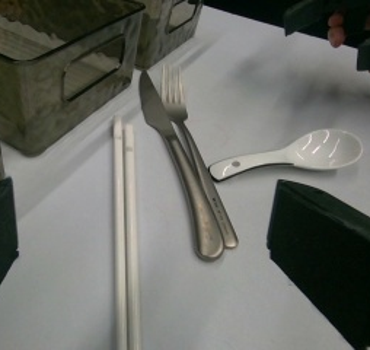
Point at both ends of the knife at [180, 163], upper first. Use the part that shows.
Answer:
[138, 73] and [223, 256]
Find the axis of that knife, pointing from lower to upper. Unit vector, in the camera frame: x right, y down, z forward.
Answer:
[-0.32, -0.71, 0.63]
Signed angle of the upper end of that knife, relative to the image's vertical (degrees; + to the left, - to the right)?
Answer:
25
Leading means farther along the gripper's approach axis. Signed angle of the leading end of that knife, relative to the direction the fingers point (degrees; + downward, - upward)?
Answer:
-29
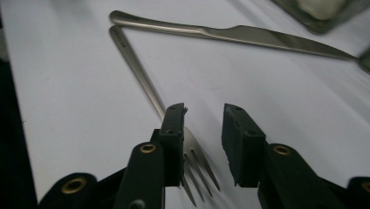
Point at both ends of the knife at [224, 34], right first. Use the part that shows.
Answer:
[360, 51] and [110, 19]
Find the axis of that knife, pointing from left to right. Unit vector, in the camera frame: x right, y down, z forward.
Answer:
[0.95, 0.21, -0.23]
